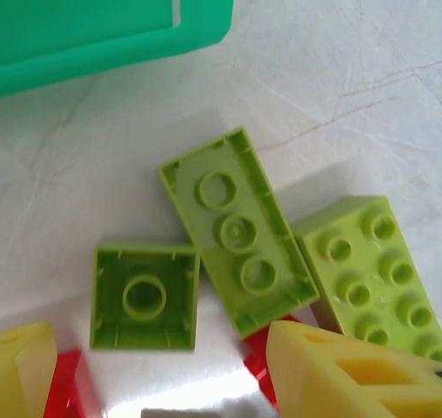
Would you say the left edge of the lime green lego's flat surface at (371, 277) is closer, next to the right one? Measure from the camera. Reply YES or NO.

YES

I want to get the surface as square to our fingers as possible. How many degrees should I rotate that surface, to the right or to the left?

Turn it left by 5 degrees

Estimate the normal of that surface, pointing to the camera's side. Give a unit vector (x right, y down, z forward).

[0.26, 0.03, -0.97]

